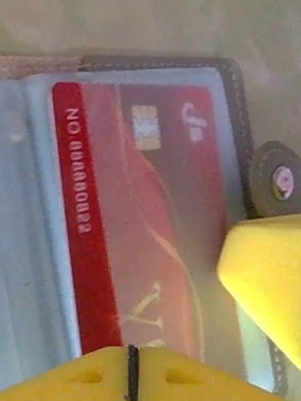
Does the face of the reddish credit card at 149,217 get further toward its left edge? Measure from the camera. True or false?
False.

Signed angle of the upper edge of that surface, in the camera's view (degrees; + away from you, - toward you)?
3

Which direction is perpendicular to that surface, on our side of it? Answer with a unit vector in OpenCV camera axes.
(0.73, -0.06, -0.68)

